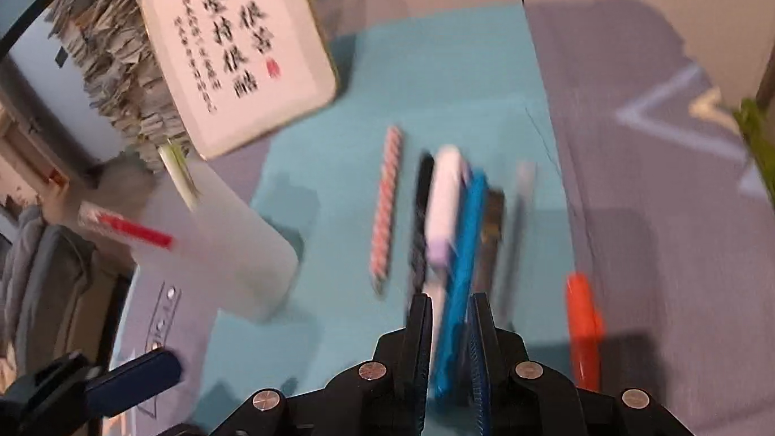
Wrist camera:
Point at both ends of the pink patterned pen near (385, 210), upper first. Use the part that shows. (396, 126) and (377, 294)
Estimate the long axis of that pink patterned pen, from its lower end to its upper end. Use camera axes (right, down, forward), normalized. [0.09, -0.86, 0.50]
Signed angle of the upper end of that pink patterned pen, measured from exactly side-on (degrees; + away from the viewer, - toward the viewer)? 33
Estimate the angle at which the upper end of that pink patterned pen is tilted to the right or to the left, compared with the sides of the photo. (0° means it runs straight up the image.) 7 degrees right
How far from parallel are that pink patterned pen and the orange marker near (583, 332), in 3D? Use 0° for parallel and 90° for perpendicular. 2 degrees
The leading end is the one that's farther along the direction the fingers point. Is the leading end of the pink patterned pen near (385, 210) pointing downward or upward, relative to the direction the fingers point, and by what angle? 44 degrees up
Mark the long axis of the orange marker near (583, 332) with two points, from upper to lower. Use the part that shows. (575, 271) and (589, 393)
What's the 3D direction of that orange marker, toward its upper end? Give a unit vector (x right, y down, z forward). [0.07, -0.87, 0.49]
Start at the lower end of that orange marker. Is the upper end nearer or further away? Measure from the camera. Further away
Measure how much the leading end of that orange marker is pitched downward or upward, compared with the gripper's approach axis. 45 degrees up
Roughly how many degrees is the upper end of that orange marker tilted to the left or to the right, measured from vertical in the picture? 7 degrees left
